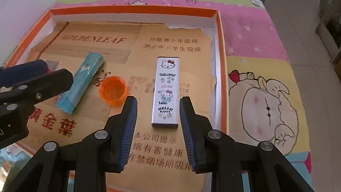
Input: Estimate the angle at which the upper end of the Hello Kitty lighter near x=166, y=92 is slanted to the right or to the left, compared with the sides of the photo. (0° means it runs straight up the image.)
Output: 2° right
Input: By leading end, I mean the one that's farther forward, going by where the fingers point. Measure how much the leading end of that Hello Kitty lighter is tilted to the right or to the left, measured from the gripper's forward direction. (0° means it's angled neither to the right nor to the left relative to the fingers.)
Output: 3° right
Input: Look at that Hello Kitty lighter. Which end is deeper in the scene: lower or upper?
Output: upper
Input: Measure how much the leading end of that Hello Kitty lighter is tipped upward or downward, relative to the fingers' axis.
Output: 37° up
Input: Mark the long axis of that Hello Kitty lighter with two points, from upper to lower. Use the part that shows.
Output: x=167, y=56 and x=164, y=127
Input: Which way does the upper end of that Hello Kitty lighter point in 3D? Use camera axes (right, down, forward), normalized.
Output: (0.02, -0.90, 0.43)
